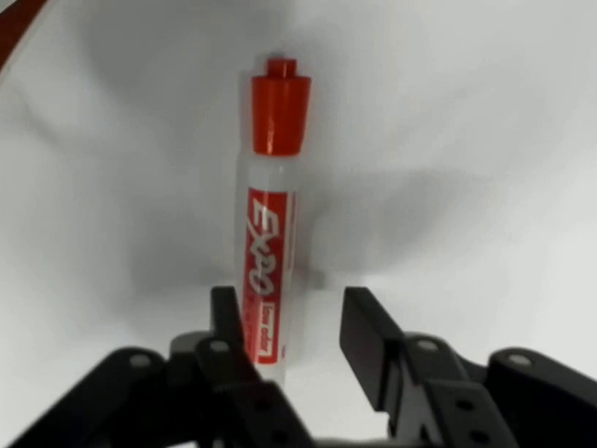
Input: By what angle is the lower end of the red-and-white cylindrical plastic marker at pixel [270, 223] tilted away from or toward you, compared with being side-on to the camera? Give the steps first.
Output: Ends: lower [264, 381]; upper [277, 58]
Axis, upper to lower (right, down, forward): x=-0.05, y=0.96, z=0.28
Result: away by 18°
